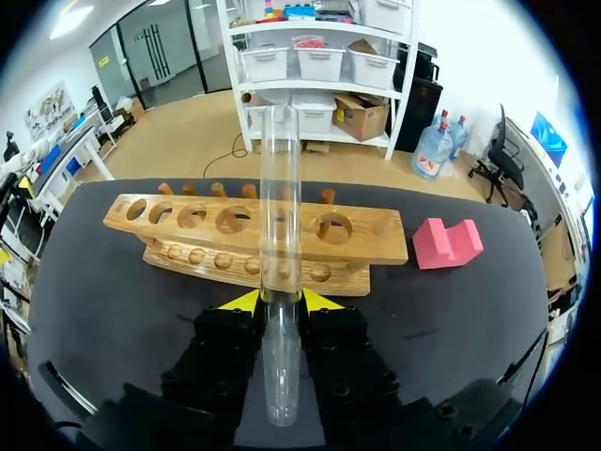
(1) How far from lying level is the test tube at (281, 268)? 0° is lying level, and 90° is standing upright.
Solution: 24°
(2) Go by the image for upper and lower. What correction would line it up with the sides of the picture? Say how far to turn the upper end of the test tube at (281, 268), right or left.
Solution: 0°
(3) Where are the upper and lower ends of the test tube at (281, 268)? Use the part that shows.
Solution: (283, 105) and (281, 426)
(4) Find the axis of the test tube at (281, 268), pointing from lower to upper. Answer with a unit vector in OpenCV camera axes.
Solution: (-0.01, -0.99, 0.16)
